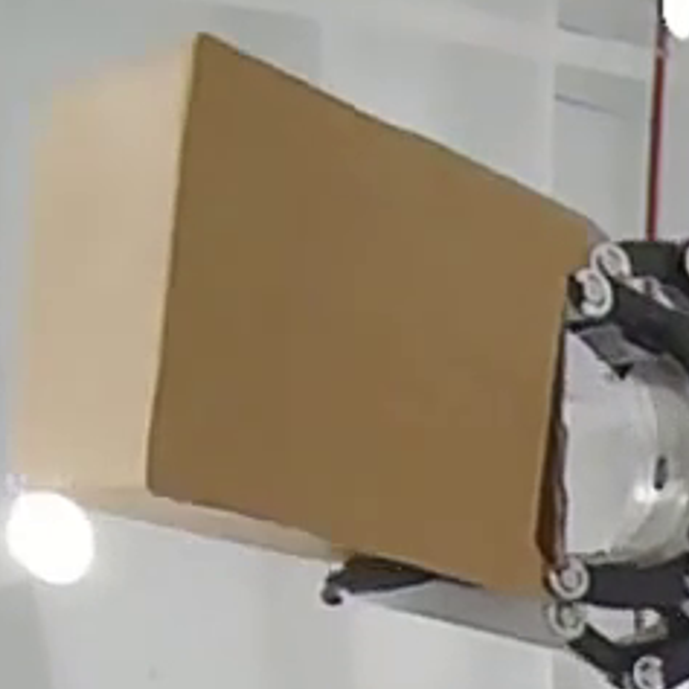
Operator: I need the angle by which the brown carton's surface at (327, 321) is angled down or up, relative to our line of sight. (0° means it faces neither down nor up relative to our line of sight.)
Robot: 4 degrees up
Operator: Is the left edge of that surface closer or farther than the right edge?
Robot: closer
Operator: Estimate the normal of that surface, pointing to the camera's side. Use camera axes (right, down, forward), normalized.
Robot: [0.47, -0.05, -0.88]
